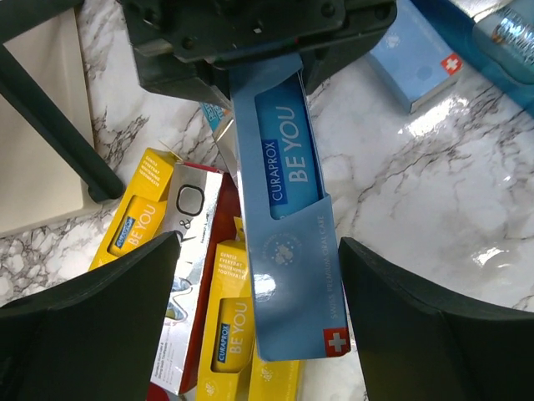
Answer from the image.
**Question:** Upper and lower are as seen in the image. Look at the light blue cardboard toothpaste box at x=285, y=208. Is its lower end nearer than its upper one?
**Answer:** yes

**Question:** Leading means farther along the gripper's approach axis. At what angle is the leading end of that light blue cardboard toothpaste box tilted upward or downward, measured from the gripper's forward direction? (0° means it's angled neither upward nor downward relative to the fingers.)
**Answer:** up by 21 degrees

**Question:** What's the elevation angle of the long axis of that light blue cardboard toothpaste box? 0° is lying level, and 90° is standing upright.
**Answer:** 16 degrees

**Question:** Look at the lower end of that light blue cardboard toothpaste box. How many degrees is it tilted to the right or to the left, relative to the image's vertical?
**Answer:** right by 9 degrees

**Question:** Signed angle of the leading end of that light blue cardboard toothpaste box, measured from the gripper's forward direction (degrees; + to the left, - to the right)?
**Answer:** 8

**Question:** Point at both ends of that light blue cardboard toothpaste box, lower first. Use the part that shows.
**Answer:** x=309, y=359 and x=262, y=59

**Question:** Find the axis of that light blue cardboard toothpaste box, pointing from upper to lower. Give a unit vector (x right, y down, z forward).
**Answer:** x=0.13, y=0.93, z=-0.34

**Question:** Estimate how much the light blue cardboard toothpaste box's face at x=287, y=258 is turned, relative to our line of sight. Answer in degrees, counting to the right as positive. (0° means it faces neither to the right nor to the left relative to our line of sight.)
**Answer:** -5

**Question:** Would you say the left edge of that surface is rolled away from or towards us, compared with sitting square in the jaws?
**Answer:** away

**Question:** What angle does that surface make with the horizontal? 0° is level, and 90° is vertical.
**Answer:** 20 degrees

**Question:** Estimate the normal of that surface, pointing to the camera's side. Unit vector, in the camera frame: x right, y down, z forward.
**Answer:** x=-0.16, y=-0.27, z=-0.95

